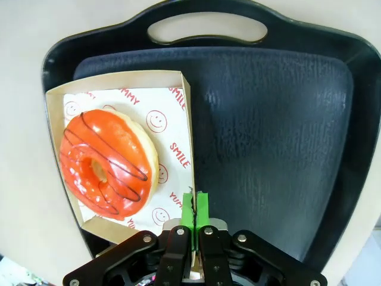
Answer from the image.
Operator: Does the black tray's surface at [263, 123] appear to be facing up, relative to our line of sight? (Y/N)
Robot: N
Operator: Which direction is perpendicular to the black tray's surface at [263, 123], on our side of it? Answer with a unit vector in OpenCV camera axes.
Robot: (-0.14, 0.35, -0.93)
